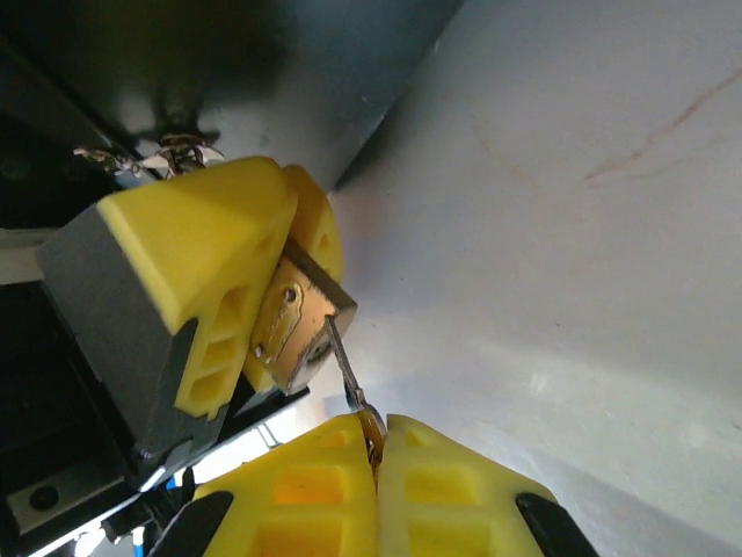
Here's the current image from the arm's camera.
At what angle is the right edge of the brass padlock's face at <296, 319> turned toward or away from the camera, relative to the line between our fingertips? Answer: toward by 24 deg
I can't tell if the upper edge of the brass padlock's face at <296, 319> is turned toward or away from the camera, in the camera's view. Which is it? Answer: toward
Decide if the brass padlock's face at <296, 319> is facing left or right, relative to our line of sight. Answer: left
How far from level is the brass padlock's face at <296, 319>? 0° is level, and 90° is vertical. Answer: 41 deg
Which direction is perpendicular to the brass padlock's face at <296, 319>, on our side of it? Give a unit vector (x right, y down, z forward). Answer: (-0.41, 0.15, -0.90)
